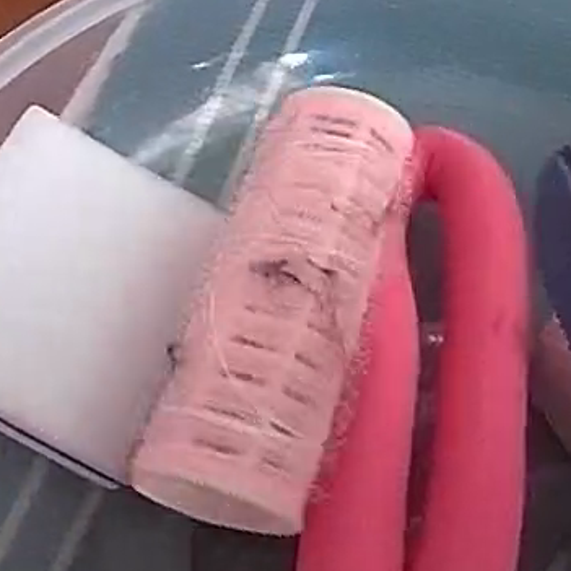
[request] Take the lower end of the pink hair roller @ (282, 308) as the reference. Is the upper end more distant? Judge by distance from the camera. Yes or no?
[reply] yes
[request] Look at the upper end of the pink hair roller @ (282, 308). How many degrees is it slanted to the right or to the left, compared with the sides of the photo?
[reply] 17° to the right
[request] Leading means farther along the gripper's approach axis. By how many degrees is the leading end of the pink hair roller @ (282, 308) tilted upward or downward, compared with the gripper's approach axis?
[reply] 32° upward
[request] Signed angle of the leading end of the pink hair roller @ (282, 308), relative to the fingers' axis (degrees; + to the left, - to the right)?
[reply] -19
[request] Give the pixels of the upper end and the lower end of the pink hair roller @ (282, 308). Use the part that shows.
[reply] (345, 88) and (214, 525)
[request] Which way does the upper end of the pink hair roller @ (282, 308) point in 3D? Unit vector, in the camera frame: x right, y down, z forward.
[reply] [0.26, -0.90, 0.36]
